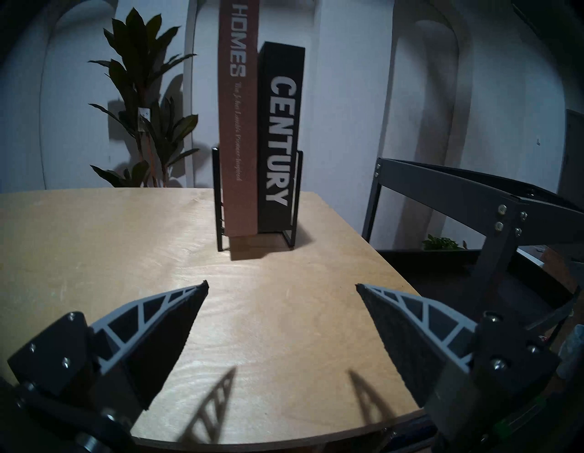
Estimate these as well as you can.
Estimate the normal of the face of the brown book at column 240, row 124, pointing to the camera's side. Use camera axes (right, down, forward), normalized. x=0.32, y=0.38, z=-0.87
